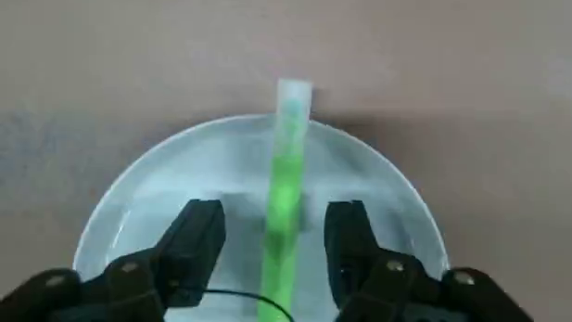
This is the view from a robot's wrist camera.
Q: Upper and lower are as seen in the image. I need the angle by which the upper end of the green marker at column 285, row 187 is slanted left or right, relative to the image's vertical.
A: 5° right
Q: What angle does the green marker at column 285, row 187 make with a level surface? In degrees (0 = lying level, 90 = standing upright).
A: 3°
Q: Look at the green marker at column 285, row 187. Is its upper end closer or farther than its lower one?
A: Closer
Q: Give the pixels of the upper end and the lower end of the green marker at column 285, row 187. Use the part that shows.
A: column 295, row 80 and column 274, row 309
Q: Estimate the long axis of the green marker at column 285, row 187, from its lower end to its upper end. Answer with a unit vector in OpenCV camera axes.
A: (0.08, -0.97, -0.21)
